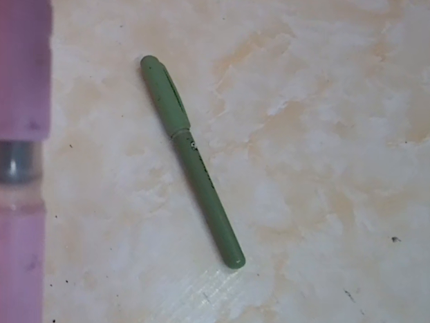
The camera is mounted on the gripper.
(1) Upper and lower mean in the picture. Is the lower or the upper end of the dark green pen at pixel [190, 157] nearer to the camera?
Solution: lower
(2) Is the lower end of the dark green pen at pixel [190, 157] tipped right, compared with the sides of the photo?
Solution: yes
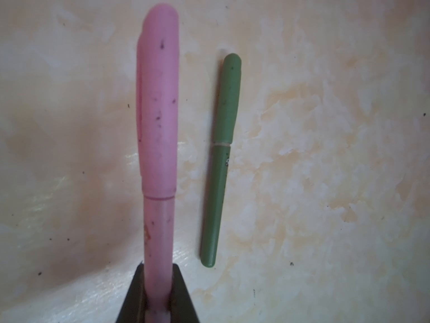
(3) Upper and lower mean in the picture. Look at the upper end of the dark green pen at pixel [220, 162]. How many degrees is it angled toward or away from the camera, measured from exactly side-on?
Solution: away by 3 degrees
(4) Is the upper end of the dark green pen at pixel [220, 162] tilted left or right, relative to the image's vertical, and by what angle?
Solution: right by 7 degrees
